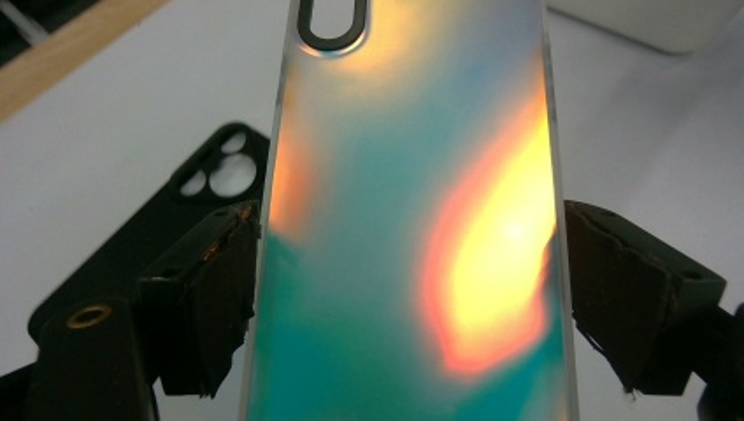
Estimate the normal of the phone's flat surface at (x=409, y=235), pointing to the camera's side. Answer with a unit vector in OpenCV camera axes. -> x=-0.07, y=-0.24, z=-0.97
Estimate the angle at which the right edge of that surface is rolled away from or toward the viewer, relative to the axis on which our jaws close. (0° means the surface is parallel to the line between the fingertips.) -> Toward the viewer by 4°.
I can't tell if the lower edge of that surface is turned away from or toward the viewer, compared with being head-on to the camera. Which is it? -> Toward the viewer.
